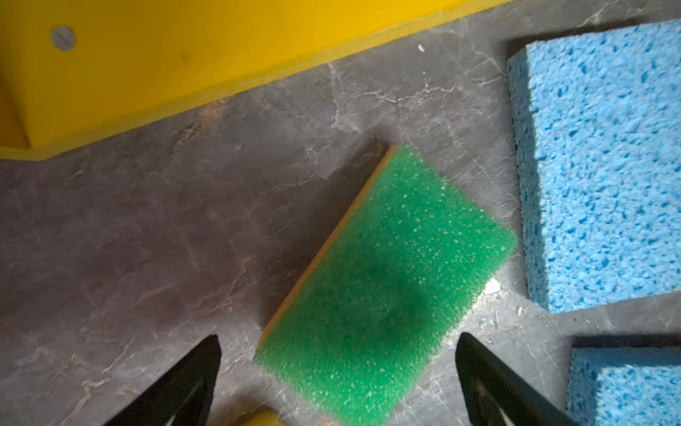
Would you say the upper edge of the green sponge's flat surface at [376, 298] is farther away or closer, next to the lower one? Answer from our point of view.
Closer.
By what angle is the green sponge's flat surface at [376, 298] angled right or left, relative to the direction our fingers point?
Right by 1 degree.
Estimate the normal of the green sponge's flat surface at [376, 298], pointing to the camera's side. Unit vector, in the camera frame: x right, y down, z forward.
x=0.04, y=0.12, z=-0.99
